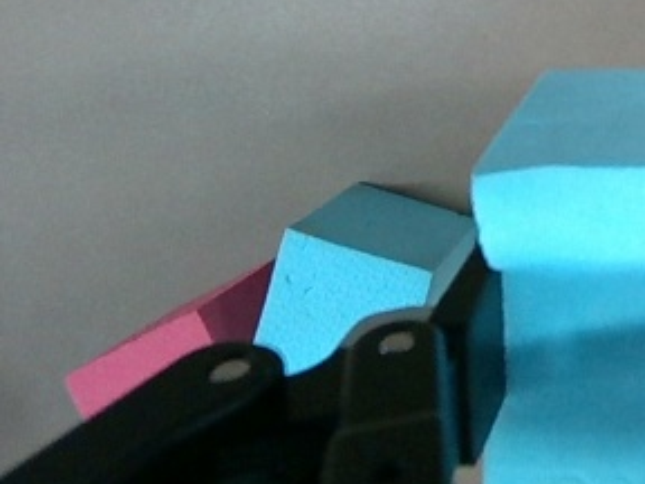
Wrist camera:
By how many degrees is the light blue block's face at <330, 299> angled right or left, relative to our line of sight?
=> left by 26 degrees
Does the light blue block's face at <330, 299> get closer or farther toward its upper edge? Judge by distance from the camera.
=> closer
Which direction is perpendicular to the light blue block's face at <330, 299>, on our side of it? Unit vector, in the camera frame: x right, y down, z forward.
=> [-0.43, 0.30, -0.85]
